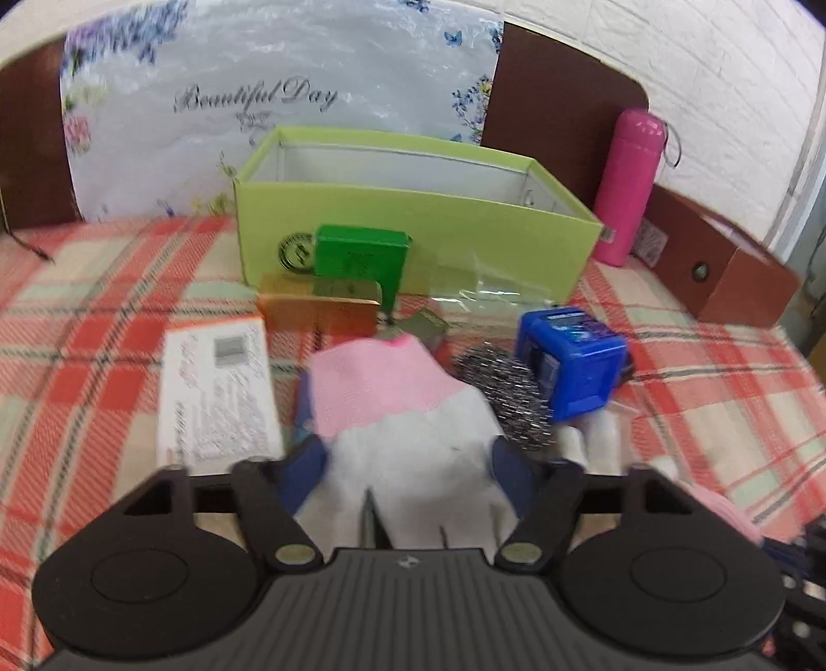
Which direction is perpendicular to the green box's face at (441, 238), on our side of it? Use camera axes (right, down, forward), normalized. x=0.11, y=0.69, z=-0.72
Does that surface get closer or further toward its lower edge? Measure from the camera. further
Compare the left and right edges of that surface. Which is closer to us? left
